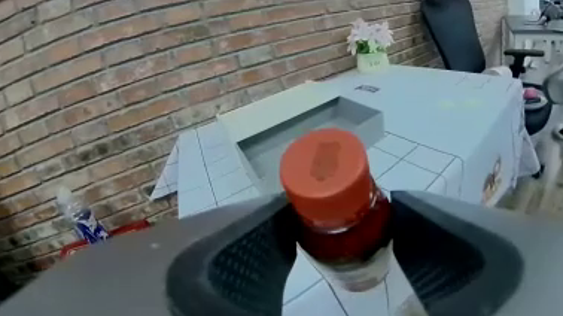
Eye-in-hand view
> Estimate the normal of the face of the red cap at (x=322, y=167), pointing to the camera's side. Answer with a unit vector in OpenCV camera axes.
[-0.35, -0.56, -0.75]
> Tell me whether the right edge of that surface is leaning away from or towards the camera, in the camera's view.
towards
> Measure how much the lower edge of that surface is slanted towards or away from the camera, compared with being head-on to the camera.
towards by 32 deg
